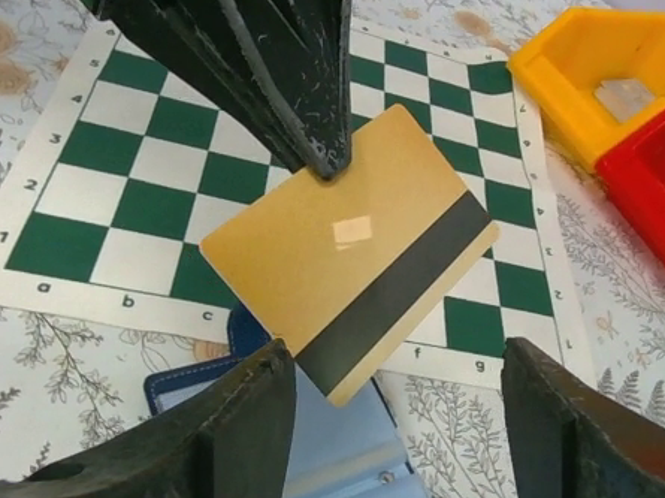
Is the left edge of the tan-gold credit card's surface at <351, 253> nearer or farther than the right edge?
Nearer.
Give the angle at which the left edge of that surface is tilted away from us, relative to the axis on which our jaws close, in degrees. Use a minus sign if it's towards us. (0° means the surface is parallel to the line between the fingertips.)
-33
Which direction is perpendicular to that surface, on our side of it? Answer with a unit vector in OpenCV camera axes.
[0.45, -0.23, -0.86]
